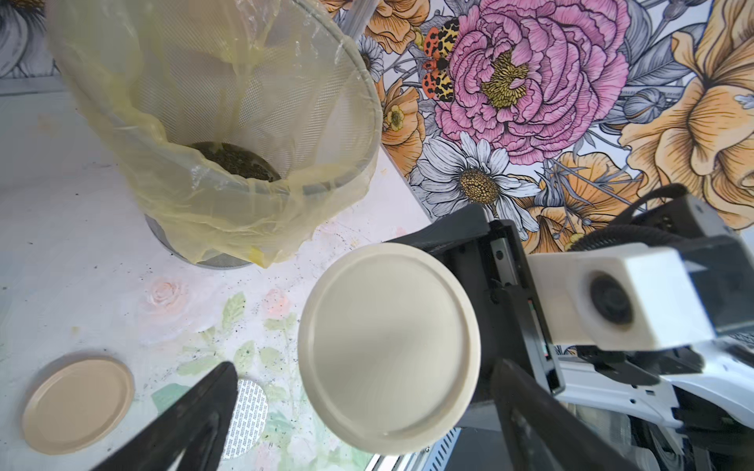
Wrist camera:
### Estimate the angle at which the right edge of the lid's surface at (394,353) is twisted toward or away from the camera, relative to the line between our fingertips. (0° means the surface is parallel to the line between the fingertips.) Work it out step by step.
Normal (right, down, forward): (0.01, -0.25, -0.97)
Line between the fingertips: (1.00, 0.00, 0.03)
Result: toward by 1°

